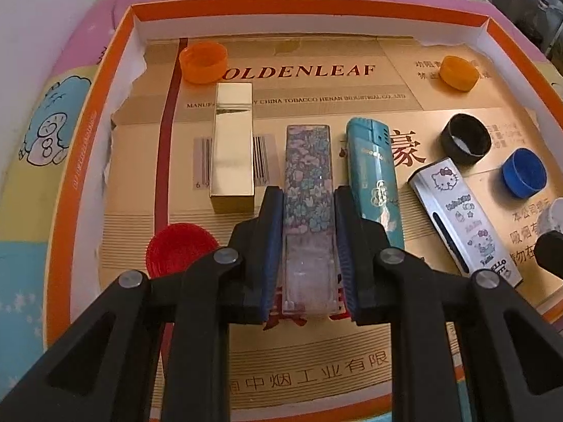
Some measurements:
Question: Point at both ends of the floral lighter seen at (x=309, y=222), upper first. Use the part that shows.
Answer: (x=307, y=124) and (x=311, y=318)

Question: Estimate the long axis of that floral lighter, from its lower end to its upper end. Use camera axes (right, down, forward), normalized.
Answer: (0.02, -0.95, 0.32)

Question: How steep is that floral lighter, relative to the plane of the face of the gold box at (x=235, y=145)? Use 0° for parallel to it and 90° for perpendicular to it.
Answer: 1°

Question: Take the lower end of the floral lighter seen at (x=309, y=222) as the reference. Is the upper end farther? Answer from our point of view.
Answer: yes

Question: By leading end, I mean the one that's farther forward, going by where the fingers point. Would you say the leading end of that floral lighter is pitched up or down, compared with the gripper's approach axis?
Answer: up

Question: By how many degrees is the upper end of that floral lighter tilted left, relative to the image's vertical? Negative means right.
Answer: 1

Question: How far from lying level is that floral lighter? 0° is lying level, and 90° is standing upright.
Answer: 6°

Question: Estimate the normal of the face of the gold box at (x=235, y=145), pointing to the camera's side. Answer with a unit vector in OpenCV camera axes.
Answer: (0.08, -0.34, -0.94)

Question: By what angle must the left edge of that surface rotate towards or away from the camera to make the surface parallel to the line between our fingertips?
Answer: turn it 8° away from the camera

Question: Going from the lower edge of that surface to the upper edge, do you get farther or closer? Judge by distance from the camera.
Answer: farther

